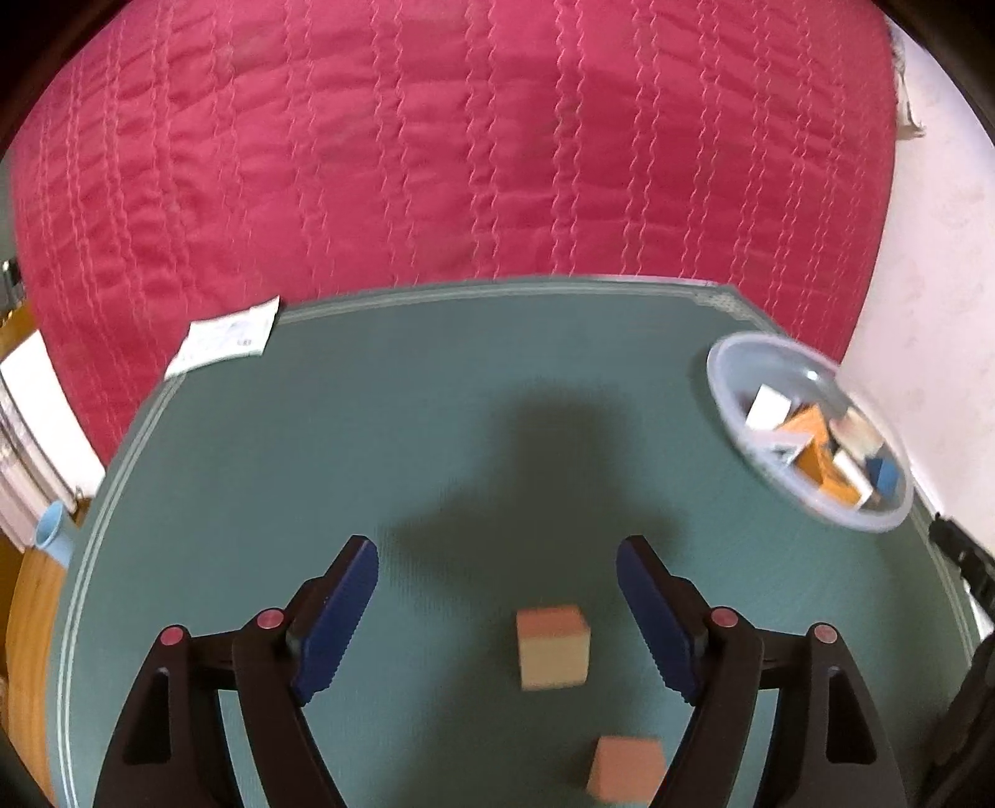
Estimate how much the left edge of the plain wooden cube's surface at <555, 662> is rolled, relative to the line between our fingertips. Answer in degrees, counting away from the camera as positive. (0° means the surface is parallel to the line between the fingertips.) 0
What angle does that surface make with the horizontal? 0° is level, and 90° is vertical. 47 degrees.
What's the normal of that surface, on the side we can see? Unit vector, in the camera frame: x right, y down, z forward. [0.01, -0.04, -1.00]
